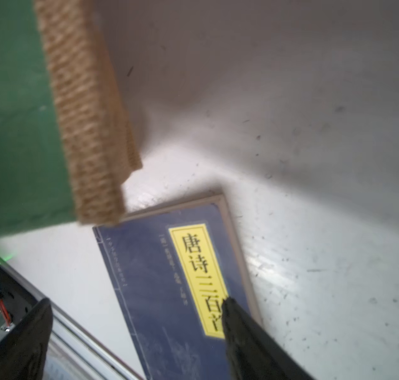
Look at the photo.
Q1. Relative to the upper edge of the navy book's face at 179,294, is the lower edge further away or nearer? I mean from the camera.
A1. further away

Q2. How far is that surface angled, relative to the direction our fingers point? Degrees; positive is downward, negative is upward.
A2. -8

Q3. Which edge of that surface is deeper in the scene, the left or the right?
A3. left

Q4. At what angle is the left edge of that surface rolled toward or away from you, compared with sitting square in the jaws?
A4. 30° away

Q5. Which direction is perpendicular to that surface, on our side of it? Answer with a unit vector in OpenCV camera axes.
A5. [-0.25, 0.28, -0.93]

